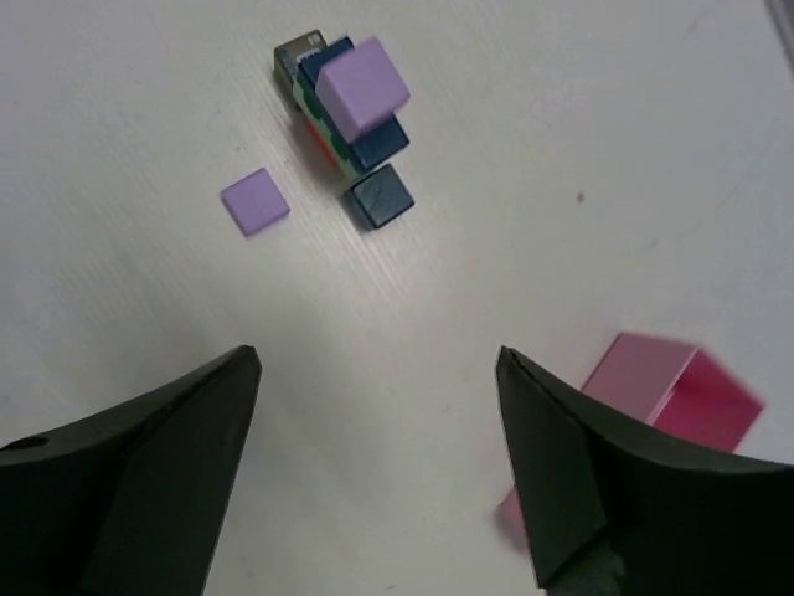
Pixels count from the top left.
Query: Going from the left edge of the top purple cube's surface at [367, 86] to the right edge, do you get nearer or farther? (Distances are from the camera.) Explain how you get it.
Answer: Normal (right, down, forward): x=0.22, y=0.08, z=-0.97
Result: farther
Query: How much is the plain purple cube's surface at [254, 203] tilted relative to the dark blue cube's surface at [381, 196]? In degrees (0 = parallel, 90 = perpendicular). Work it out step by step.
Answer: Normal (right, down, forward): x=0.25, y=0.08, z=-0.97
Other normal: x=0.21, y=0.09, z=-0.97
Result: 2 deg
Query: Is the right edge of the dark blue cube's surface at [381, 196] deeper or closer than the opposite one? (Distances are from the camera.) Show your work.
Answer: Normal (right, down, forward): x=0.21, y=0.09, z=-0.97
Result: deeper
